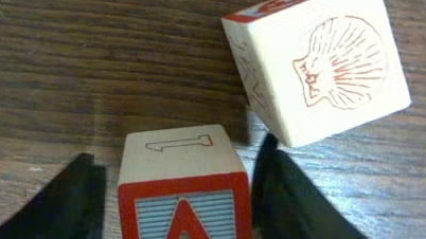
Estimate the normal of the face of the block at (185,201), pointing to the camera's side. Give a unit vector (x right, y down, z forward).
[0.17, 0.27, -0.95]
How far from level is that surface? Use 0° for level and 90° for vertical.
2°
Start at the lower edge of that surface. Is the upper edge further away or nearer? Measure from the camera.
Nearer
